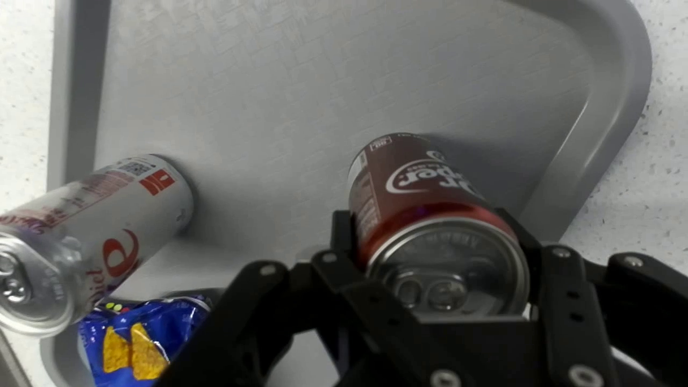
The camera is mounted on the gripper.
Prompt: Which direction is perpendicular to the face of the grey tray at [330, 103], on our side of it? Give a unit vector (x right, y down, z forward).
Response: x=-0.13, y=0.37, z=-0.92

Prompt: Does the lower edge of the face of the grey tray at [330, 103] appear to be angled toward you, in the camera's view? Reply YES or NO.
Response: NO

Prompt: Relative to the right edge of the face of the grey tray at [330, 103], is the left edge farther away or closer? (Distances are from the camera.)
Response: farther away

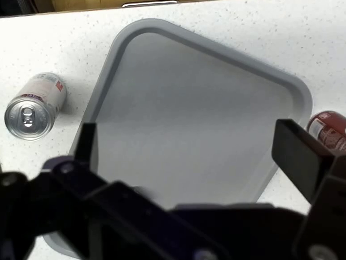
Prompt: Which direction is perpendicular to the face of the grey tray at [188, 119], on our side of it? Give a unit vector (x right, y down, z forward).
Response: x=0.15, y=0.42, z=-0.90

